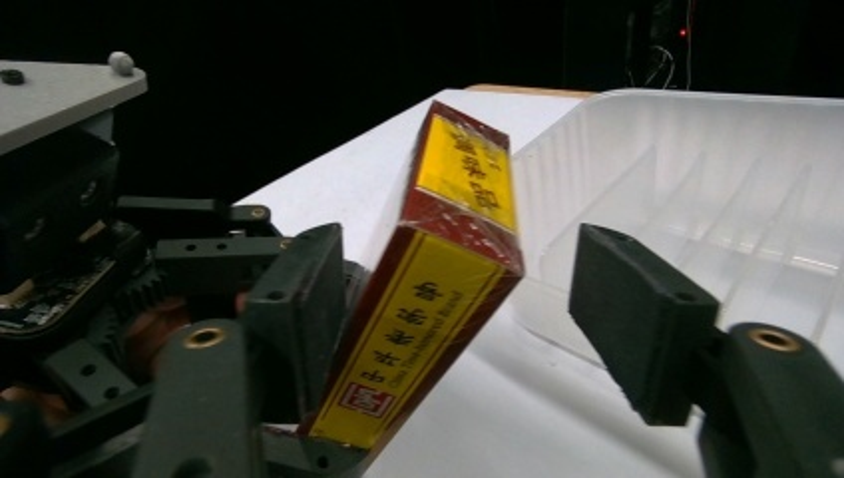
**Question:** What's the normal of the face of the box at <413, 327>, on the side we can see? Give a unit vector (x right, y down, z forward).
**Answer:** (-0.11, 0.57, -0.82)

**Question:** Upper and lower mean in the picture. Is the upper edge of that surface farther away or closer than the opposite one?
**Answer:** closer

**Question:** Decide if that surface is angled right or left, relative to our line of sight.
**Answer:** left

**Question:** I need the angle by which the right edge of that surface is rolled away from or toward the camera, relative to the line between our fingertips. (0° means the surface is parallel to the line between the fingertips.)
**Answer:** toward by 6 degrees

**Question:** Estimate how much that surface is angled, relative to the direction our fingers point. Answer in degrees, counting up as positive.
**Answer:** -18

